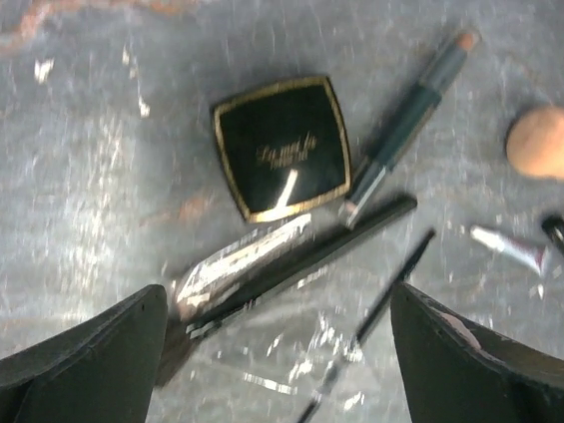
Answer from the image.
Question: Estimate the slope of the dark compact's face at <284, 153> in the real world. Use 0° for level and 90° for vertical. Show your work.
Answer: Normal (right, down, forward): (0.20, 0.22, -0.96)
Up: (0.21, 0.22, -0.95)
Result: 1 degree

